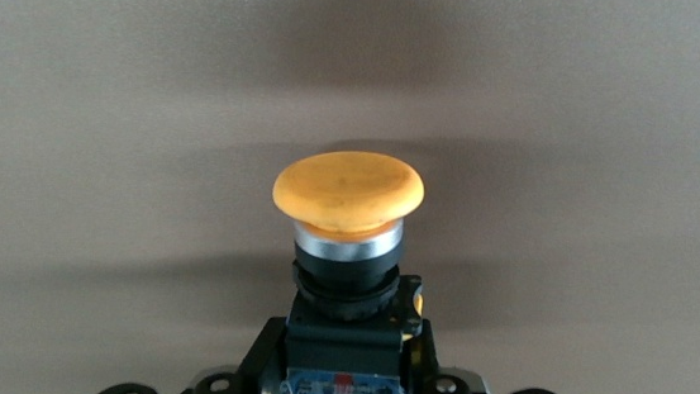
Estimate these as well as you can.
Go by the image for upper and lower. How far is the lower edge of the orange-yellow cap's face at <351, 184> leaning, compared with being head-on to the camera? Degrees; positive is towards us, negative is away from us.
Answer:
60
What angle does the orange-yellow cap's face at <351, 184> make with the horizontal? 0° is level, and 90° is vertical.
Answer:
81 deg
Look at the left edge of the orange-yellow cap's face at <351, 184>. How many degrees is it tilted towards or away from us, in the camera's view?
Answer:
2 deg away from us
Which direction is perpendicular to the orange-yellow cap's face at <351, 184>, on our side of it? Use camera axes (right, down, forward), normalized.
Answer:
(-0.02, -0.85, -0.52)
